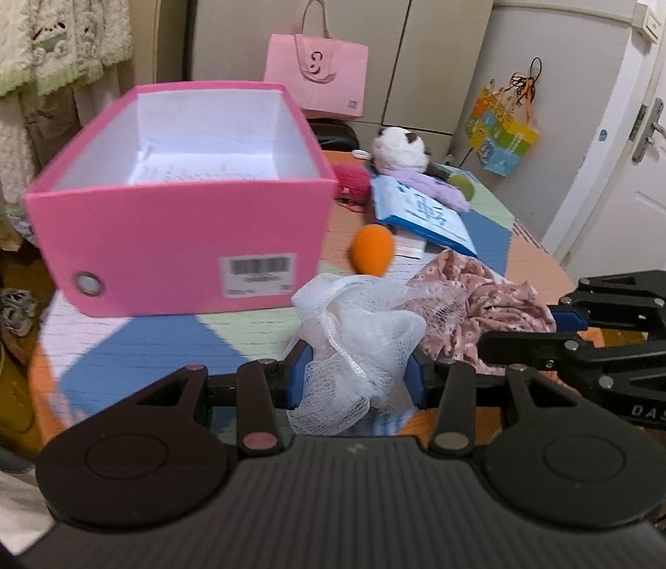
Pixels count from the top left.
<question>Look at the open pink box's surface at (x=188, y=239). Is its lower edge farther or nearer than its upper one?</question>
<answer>Farther.</answer>
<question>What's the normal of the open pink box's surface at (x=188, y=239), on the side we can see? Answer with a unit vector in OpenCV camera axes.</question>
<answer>x=0.23, y=0.71, z=-0.67</answer>
